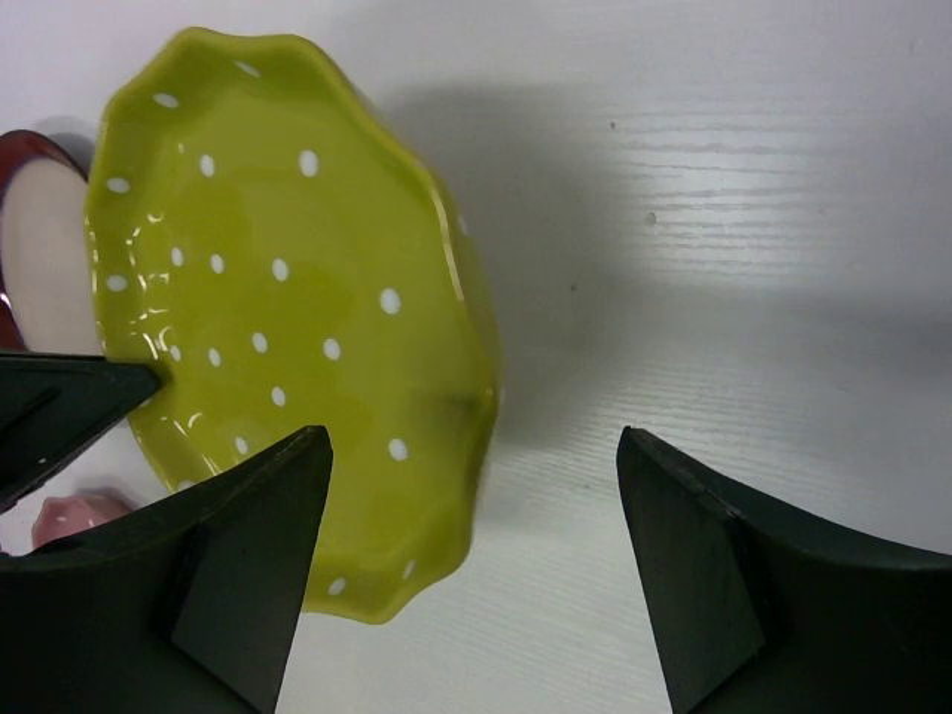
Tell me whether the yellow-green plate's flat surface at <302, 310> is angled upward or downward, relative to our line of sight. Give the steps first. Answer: Normal (right, down, forward): [-0.53, 0.27, -0.80]
Result: Downward.
